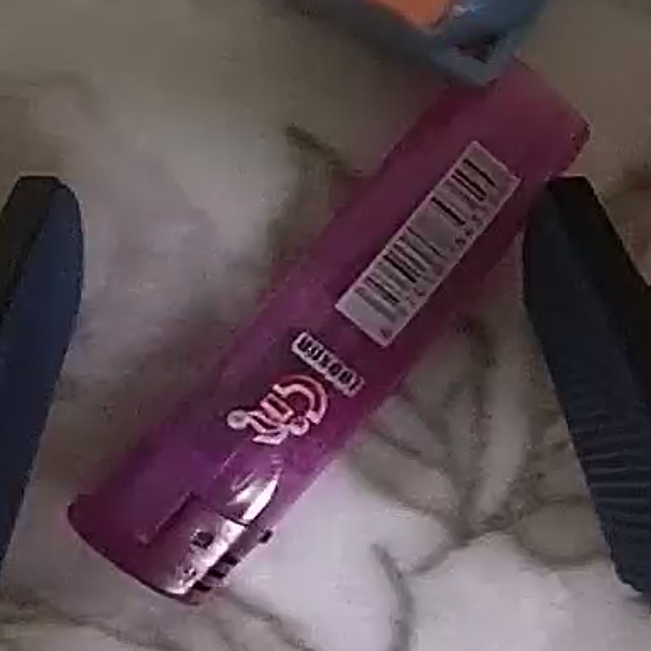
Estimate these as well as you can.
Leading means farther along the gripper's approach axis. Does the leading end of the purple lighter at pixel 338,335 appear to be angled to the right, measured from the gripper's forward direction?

yep

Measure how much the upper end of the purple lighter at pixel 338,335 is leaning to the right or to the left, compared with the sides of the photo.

40° to the right

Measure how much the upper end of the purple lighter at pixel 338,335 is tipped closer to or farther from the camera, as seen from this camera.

4° farther from the camera

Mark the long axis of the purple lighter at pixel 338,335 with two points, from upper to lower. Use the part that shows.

539,80 and 124,577

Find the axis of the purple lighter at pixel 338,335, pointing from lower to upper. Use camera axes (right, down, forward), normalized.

(0.63, -0.77, 0.06)

